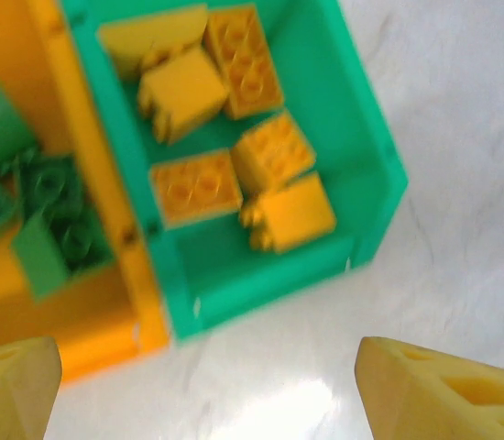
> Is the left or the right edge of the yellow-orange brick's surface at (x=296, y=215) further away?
The right edge
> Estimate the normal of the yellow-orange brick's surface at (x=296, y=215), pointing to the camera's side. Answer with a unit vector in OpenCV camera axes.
[0.33, -0.08, -0.94]
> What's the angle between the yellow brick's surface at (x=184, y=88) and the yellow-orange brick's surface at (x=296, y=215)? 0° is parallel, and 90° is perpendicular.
1 degree
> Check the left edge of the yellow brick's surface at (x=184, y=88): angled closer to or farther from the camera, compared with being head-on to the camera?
Closer to the camera
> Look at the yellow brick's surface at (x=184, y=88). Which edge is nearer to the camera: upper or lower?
The lower edge
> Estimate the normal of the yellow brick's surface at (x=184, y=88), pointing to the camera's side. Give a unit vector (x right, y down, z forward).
[0.32, -0.10, -0.94]
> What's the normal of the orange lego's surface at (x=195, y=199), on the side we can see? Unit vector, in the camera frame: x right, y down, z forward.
[0.35, -0.11, -0.93]
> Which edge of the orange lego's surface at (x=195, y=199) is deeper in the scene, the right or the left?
The right edge
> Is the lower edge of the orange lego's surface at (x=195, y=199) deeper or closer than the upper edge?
Closer
